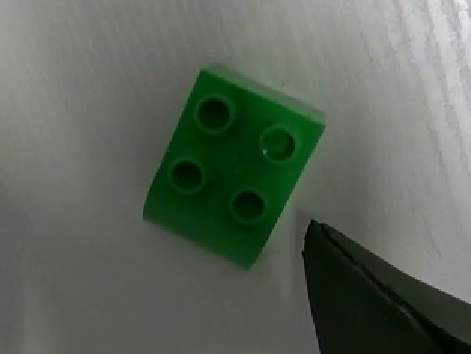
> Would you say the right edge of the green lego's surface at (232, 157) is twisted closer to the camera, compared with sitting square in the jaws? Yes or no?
Yes.
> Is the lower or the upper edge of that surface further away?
The lower edge.
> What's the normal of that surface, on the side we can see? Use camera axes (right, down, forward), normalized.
(-0.10, 0.19, -0.98)
